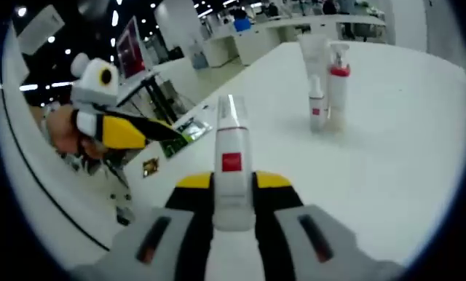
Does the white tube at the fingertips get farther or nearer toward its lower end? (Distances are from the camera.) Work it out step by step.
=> Ends: lower x=232, y=231; upper x=232, y=95
Axis, upper to lower (right, down, forward): (0.00, 0.91, -0.42)
Result: Nearer
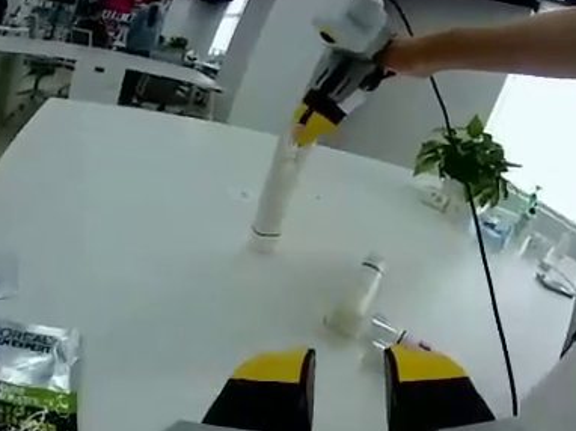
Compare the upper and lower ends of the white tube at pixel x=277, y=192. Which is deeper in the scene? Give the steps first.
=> Ends: upper x=298, y=134; lower x=258, y=251
Axis, lower to upper (right, down, forward): (0.31, -0.88, -0.36)
Result: Lower
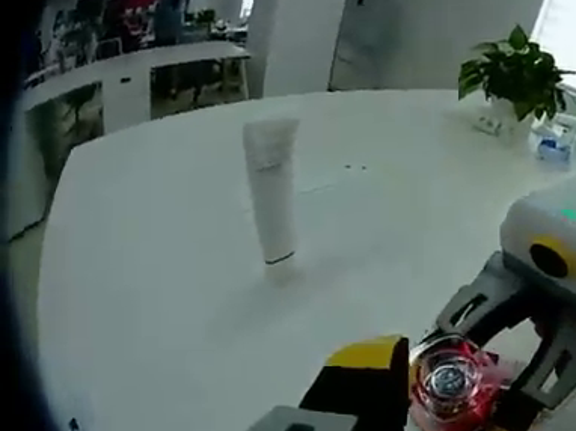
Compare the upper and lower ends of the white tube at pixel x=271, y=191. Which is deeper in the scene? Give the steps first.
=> Ends: upper x=269, y=120; lower x=281, y=262
Axis, lower to upper (right, down, forward): (-0.09, -0.88, -0.46)
Result: Lower
